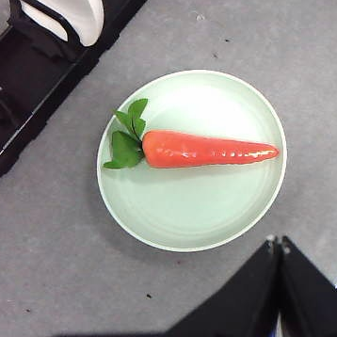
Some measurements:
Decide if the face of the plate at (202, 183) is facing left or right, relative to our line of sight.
left

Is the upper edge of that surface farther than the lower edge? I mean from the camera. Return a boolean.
true

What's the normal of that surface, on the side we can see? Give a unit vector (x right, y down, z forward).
x=-0.28, y=-0.27, z=-0.92

